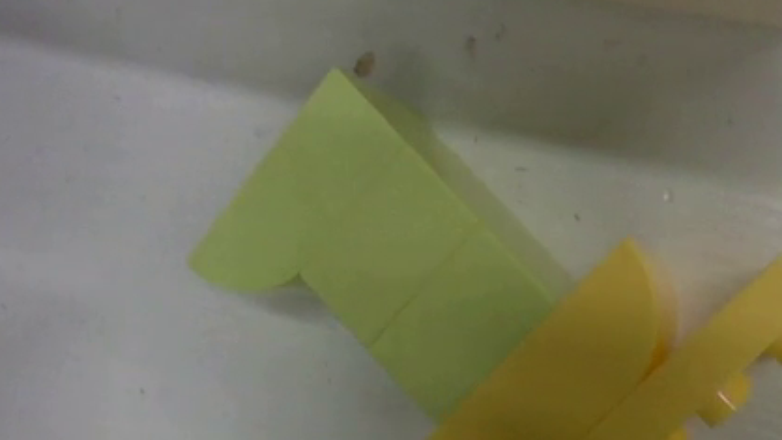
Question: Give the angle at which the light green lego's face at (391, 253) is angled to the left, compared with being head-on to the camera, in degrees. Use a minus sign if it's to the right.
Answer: 27

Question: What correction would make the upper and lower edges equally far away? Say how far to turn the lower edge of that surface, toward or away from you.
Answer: Turn it away from me by 3 deg.

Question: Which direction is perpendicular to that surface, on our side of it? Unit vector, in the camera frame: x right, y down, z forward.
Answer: x=-0.46, y=-0.08, z=-0.89

